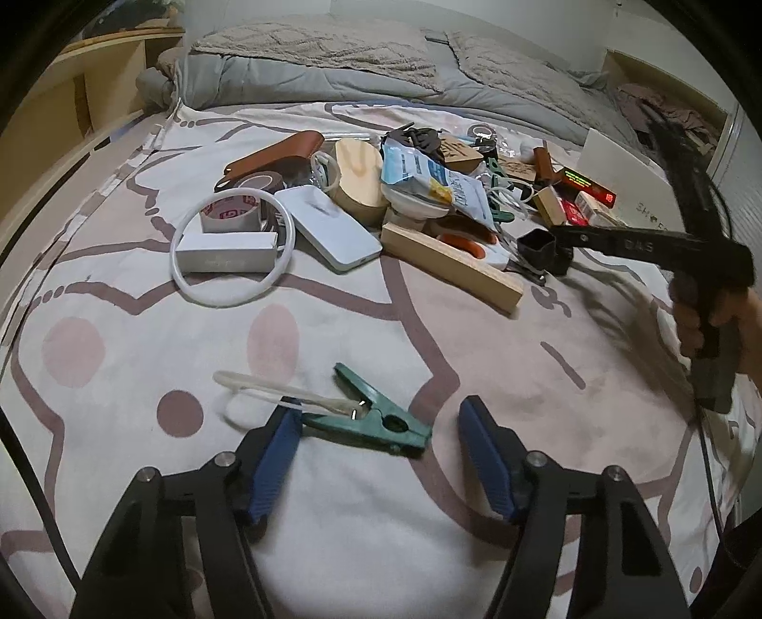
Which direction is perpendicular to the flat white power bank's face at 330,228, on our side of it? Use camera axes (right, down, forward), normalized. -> (0.35, -0.57, -0.74)
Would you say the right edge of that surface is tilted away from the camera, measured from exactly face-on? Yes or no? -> Yes.
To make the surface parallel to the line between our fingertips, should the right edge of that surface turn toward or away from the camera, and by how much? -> Turn it toward the camera by 19°.
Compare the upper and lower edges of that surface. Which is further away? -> Upper.
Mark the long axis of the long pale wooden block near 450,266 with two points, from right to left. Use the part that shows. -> 519,302 and 379,233
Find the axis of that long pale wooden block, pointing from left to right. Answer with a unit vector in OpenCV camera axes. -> (0.85, 0.46, -0.26)
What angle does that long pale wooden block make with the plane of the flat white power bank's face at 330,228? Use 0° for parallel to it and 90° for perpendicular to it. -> 13°.
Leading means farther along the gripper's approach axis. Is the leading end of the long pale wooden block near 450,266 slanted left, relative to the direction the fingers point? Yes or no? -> Yes.
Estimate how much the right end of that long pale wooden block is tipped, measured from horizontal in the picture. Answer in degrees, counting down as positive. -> 26
